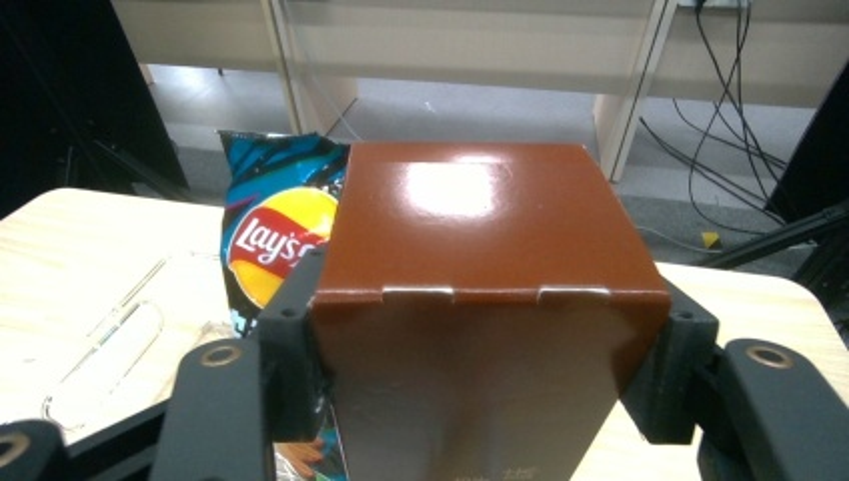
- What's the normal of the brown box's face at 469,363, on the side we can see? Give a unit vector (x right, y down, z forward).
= (0.02, 0.63, -0.77)
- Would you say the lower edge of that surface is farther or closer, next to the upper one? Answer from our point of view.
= Farther
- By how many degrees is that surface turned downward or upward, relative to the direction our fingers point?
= Down by 22 deg
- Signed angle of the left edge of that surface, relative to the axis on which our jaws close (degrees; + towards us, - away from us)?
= 1
